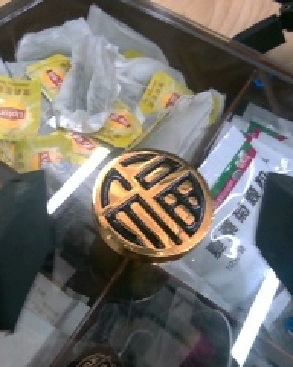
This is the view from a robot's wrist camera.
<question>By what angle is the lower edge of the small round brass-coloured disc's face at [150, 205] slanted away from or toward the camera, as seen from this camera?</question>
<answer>toward the camera by 25 degrees</answer>
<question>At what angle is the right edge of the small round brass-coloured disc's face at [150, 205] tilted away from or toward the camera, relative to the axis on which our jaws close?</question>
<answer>away from the camera by 6 degrees</answer>
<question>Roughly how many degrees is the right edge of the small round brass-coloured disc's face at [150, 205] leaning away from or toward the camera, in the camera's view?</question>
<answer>away from the camera by 11 degrees</answer>
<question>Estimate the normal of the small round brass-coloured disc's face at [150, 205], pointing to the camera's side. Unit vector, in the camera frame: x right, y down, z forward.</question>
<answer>(0.16, -0.48, -0.86)</answer>
